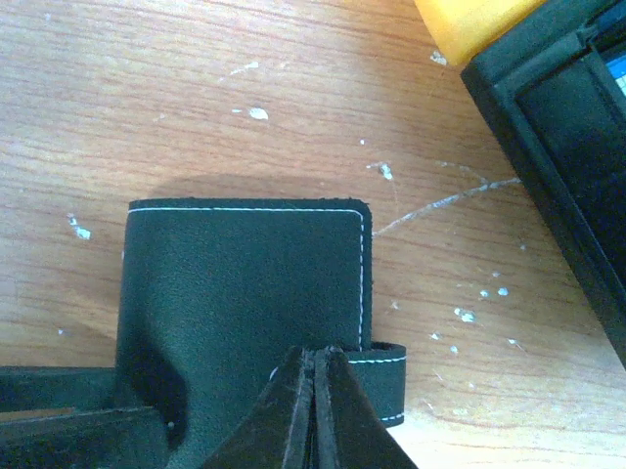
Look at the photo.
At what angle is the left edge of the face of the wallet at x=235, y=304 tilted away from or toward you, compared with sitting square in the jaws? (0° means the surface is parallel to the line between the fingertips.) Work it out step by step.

Normal (right, down, forward): (0.00, -0.08, -1.00)
Line between the fingertips: (1.00, -0.01, -0.02)
Result: 1 deg toward.

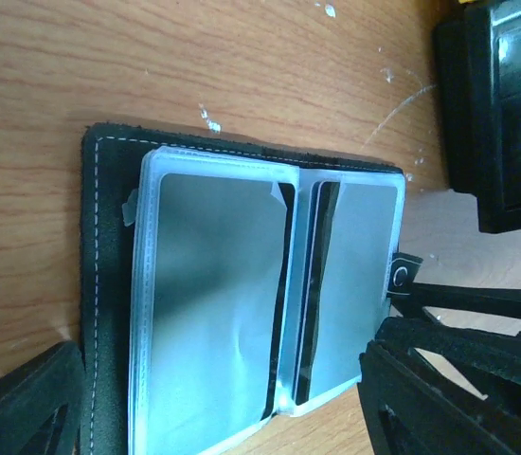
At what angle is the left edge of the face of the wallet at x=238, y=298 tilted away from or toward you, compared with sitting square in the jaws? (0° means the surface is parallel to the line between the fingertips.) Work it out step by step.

Normal (right, down, forward): (0.69, 0.16, -0.71)
Line between the fingertips: (0.99, -0.01, 0.11)
Result: 37 deg toward.

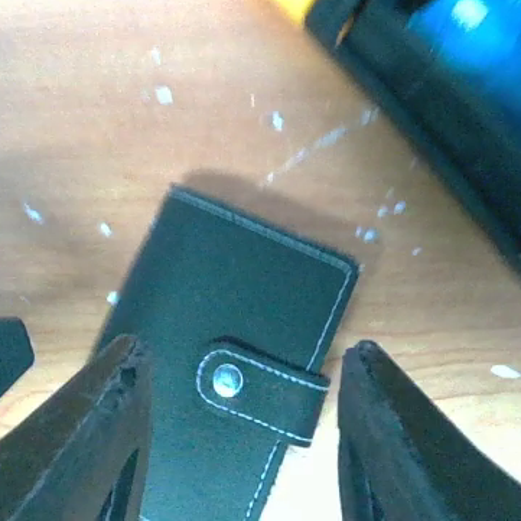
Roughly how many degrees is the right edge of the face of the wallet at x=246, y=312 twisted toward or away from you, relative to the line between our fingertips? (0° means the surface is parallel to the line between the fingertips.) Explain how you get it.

Normal (right, down, forward): (-0.17, -0.12, -0.98)
Line between the fingertips: (1.00, -0.01, 0.01)
Result: 10 deg toward.

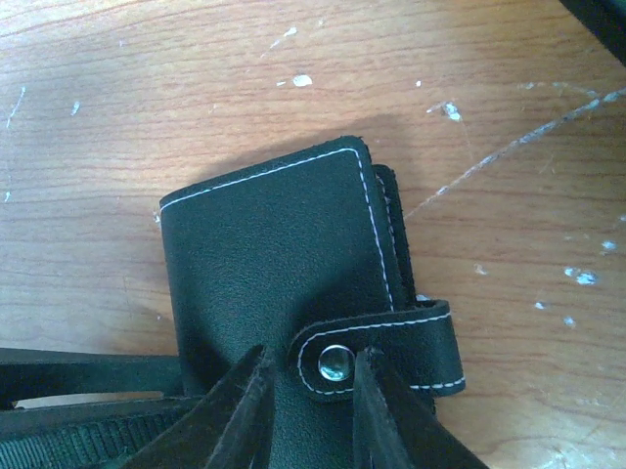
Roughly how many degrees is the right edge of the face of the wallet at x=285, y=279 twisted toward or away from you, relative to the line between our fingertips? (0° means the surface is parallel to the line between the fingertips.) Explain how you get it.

Normal (right, down, forward): (-0.32, -0.05, -0.95)
Line between the fingertips: (1.00, -0.01, -0.02)
Result: 17 deg toward.

